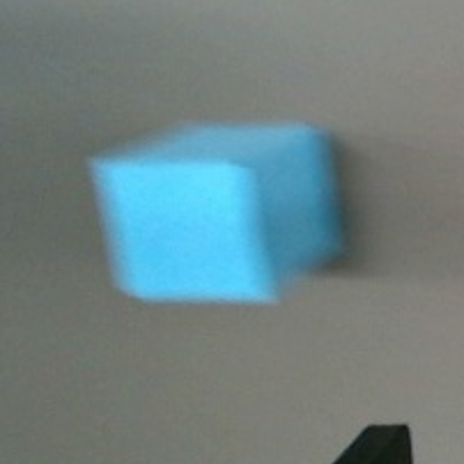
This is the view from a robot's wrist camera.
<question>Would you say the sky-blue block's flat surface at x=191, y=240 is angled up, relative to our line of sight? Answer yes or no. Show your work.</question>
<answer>Normal (right, down, forward): x=-0.48, y=0.37, z=-0.80
Result: no</answer>
